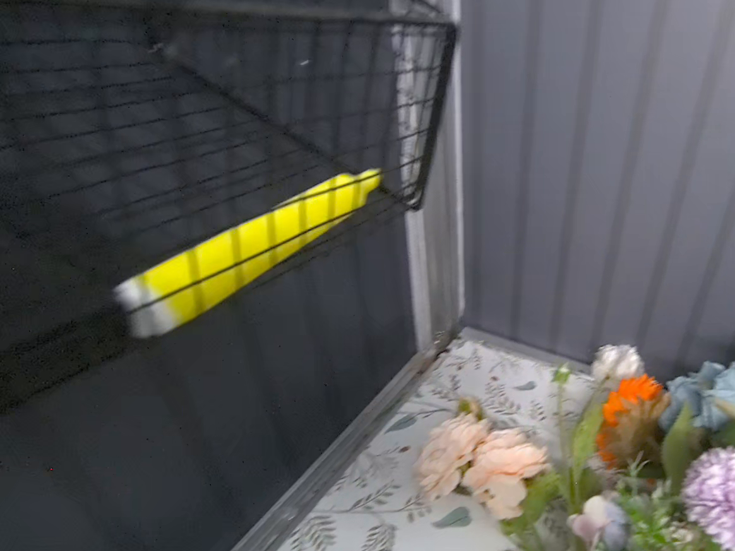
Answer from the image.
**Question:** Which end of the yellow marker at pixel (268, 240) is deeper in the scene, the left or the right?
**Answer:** The right end.

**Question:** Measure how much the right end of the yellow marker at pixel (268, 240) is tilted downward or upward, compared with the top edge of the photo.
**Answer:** 31° upward.

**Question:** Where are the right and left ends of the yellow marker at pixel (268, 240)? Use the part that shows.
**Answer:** (380, 173) and (123, 327)

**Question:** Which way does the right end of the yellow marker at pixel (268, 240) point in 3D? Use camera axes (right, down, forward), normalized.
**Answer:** x=0.52, y=-0.50, z=0.69

